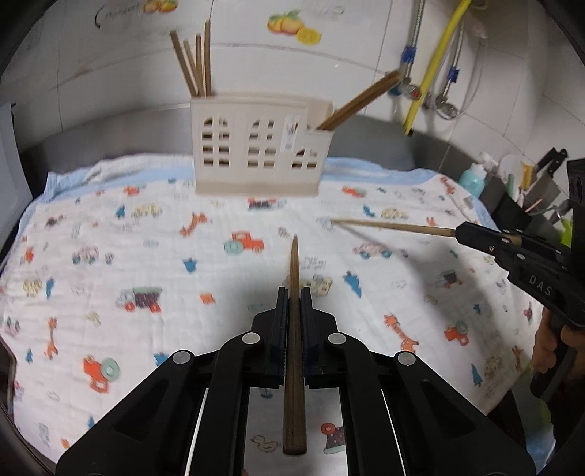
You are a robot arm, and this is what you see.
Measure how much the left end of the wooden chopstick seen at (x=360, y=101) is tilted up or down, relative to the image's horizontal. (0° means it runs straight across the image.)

down by 36°

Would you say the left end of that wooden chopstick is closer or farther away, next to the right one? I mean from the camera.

farther away

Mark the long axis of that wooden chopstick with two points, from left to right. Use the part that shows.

(x=320, y=133) and (x=401, y=73)

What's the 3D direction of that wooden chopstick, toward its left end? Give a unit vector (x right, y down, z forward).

x=-0.59, y=0.28, z=0.76

